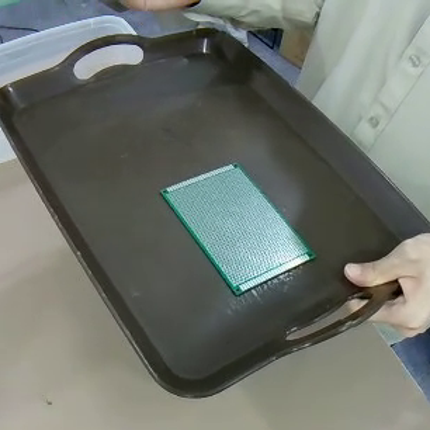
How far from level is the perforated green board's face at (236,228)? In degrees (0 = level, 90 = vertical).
5 deg
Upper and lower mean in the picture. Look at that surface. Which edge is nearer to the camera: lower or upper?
the lower edge
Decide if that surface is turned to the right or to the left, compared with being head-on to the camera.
to the right
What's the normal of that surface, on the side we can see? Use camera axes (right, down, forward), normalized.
x=0.16, y=-0.62, z=-0.77
